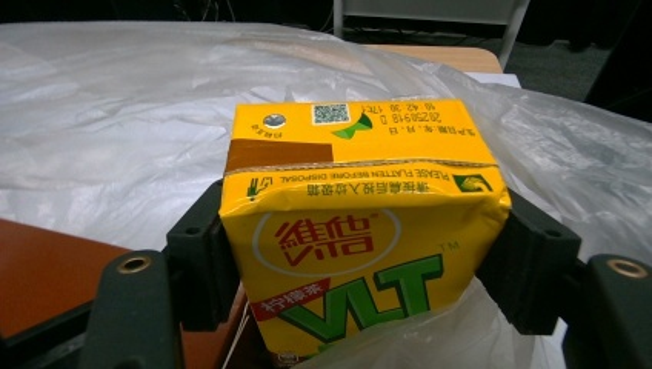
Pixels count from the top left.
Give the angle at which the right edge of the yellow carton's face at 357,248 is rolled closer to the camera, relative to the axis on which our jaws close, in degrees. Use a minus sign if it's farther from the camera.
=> -5
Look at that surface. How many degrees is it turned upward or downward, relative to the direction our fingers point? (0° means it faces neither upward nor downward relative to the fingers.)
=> 23° down
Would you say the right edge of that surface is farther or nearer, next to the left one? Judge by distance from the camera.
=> Farther
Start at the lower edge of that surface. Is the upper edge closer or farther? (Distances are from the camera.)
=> Closer
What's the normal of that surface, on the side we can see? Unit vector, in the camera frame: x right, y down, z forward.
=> x=0.08, y=0.65, z=-0.75
